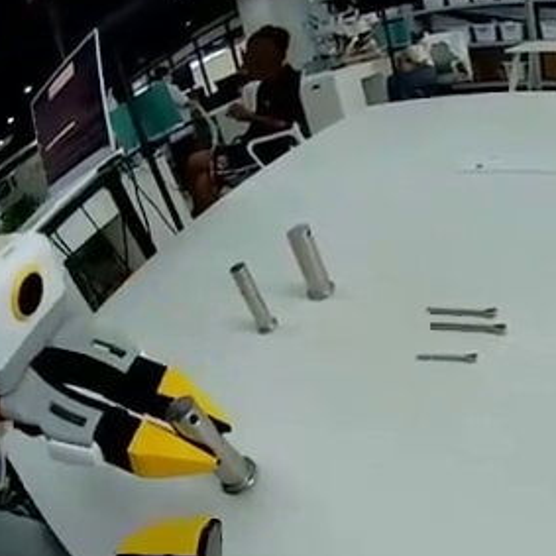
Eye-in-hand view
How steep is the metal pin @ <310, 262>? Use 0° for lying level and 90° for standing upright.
88 deg
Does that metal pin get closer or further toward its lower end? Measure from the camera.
further
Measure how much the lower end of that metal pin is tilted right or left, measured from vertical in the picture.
right by 21 deg
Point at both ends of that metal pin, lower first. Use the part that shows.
<324, 298> and <296, 226>
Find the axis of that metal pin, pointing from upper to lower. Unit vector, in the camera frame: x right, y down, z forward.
[0.38, 0.83, 0.41]
